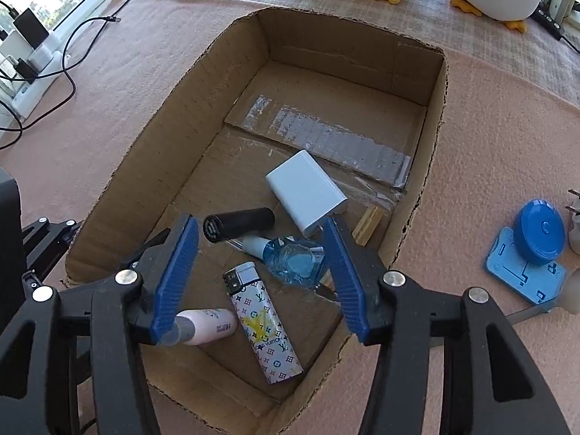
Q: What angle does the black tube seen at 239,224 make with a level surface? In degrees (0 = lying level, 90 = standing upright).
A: 60°
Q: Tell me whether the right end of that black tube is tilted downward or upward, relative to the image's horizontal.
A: up
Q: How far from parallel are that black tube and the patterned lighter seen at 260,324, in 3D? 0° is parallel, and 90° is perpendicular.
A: 80°
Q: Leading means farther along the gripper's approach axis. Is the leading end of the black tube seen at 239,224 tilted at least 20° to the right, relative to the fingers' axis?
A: yep
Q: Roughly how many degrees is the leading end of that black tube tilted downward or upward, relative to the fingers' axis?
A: down by 20°
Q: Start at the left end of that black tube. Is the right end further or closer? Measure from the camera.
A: further
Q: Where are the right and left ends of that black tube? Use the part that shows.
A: 275,216 and 203,232
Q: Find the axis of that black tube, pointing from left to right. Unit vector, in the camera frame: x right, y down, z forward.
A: (0.47, -0.13, 0.87)
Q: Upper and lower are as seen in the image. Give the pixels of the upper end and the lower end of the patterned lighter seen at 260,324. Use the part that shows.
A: 235,266 and 287,380
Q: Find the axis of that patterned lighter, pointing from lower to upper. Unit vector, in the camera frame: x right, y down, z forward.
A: (-0.43, -0.85, 0.30)
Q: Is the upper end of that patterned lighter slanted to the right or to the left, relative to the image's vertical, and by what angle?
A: left by 25°
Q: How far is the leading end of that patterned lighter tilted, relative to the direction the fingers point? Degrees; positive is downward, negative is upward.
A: -39
